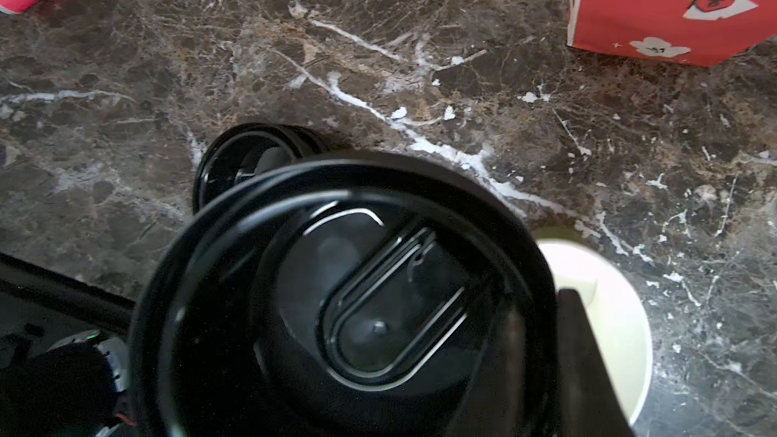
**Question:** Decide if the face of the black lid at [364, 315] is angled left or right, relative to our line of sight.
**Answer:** left

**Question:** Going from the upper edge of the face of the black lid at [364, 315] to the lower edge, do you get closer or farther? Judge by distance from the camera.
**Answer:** farther

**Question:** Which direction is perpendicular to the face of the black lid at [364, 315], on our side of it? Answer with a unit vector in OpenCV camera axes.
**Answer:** [-0.36, 0.35, -0.87]

